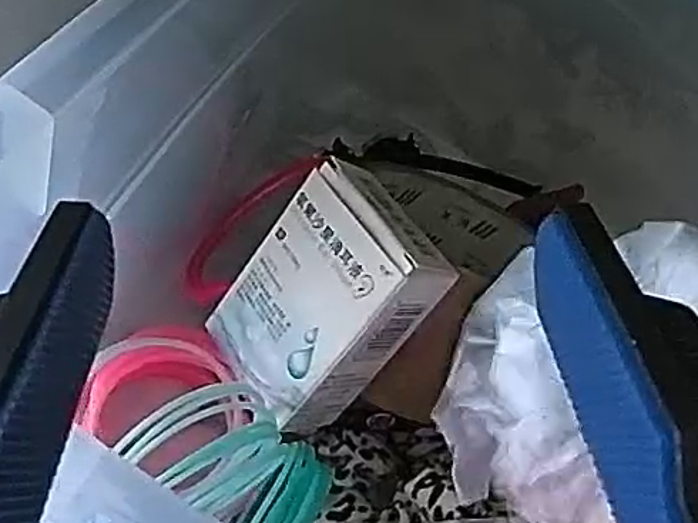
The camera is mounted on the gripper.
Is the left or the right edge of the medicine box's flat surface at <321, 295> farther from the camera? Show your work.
Normal (right, down, forward): [-0.57, -0.01, -0.82]
Result: left
